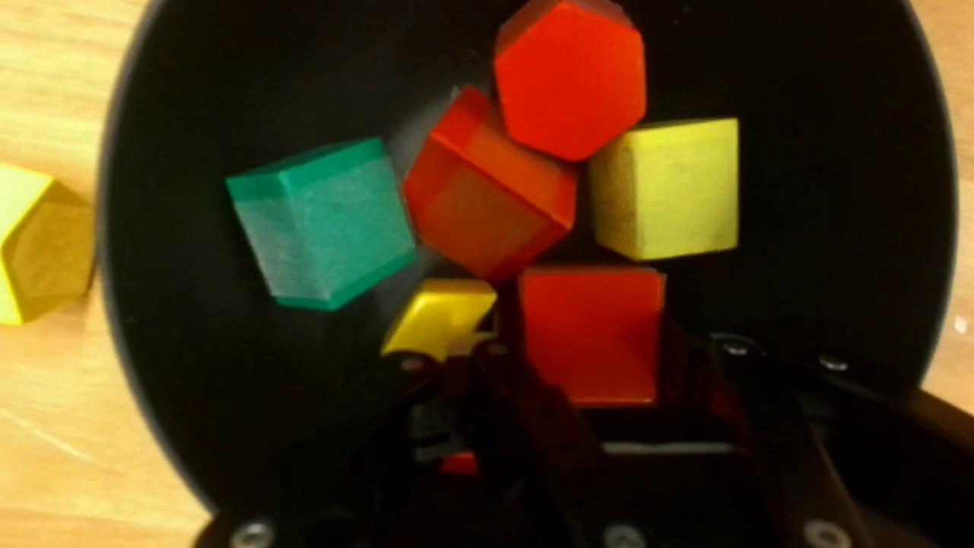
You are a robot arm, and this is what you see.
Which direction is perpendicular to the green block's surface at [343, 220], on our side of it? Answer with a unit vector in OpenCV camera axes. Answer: (0.73, -0.03, -0.69)
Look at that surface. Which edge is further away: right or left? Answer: Right.
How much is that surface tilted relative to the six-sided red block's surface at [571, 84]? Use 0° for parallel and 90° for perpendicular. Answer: 62 degrees.
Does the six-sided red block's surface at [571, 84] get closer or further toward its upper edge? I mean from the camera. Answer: Closer.
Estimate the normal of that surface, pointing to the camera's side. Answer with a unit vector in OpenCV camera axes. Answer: (-0.08, 0.60, -0.79)
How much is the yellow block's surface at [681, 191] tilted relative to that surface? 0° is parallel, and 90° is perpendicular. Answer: 28 degrees.
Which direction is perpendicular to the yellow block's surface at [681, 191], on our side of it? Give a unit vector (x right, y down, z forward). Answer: (0.06, 0.19, -0.98)
